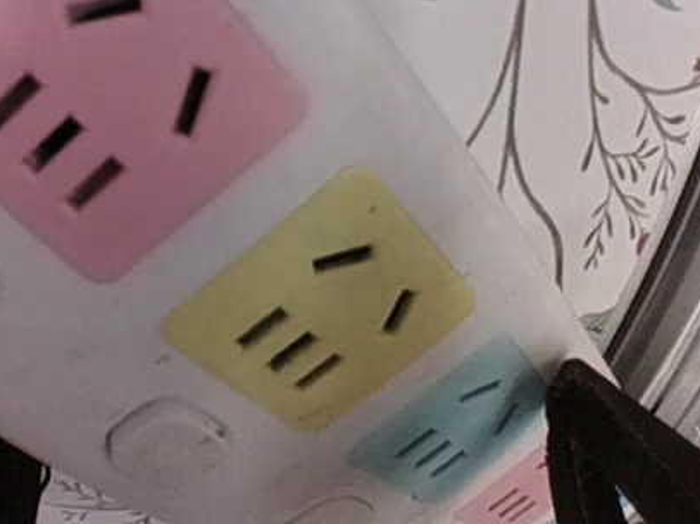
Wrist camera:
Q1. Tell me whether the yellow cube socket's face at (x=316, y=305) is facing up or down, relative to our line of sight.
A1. down

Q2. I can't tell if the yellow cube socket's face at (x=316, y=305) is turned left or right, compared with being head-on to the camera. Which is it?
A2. right

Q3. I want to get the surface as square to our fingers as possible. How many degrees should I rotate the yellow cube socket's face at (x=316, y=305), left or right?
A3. turn it 16° left

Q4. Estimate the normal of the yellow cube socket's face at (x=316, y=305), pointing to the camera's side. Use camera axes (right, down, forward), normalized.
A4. [0.35, 0.51, -0.78]

